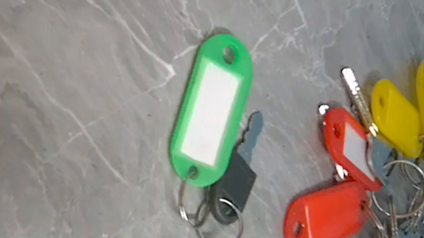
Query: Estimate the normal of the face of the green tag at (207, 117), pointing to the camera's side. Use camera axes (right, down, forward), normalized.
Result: (0.56, -0.02, -0.83)
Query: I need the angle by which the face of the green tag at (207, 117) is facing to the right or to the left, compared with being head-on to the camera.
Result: 34 degrees to the right.
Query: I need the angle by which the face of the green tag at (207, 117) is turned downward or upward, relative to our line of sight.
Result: 2 degrees upward.
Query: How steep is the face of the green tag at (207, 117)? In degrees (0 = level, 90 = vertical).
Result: 11 degrees.
